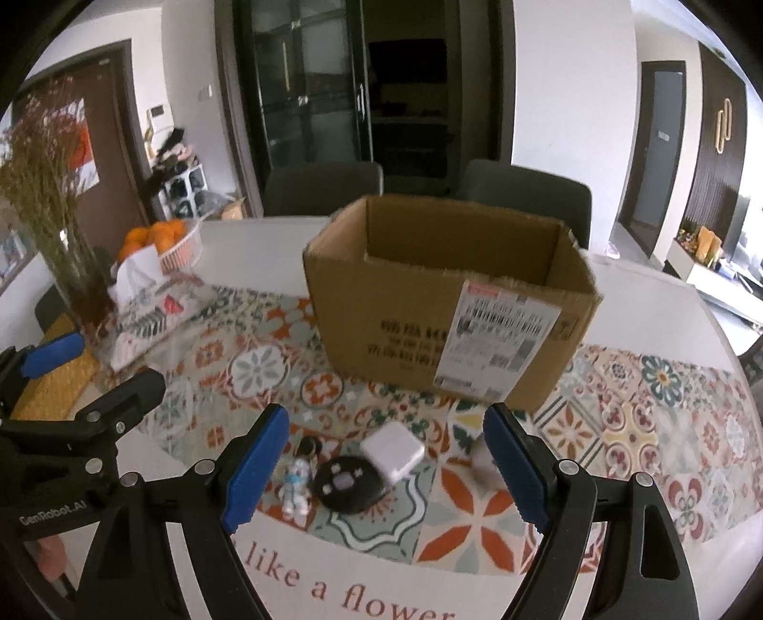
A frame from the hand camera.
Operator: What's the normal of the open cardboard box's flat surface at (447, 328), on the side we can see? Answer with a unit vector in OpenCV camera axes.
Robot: x=-0.32, y=0.64, z=-0.70
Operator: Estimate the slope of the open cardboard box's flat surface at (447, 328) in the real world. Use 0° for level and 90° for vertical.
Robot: 90 degrees
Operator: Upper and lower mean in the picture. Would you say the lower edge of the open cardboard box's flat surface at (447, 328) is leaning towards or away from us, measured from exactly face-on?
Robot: away
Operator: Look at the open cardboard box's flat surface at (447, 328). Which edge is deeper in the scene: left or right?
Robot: left
